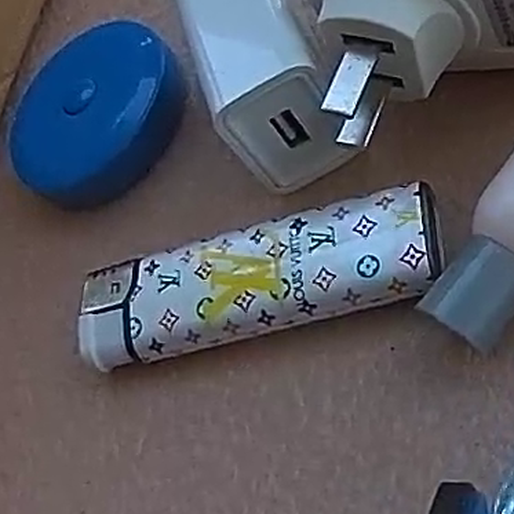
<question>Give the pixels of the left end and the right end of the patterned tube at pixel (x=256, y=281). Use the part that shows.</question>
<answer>(x=75, y=335) and (x=440, y=229)</answer>
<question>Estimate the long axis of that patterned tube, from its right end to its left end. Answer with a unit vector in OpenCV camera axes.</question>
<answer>[-0.89, 0.25, 0.38]</answer>
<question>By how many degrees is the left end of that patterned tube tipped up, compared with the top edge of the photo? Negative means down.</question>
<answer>-16</answer>
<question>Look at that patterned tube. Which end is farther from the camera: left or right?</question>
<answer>The left end</answer>
